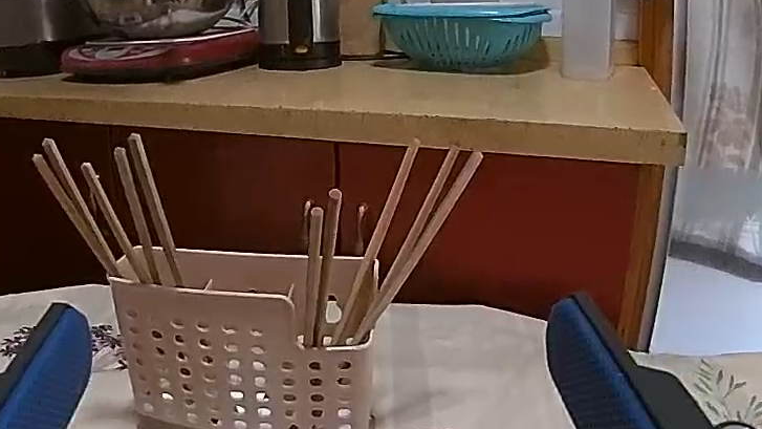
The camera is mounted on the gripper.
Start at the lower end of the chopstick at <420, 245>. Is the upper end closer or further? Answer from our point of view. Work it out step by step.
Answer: Ends: upper <480, 151>; lower <357, 336>
Axis, lower to upper (right, down, forward): x=0.54, y=-0.83, z=-0.16
Result: Closer
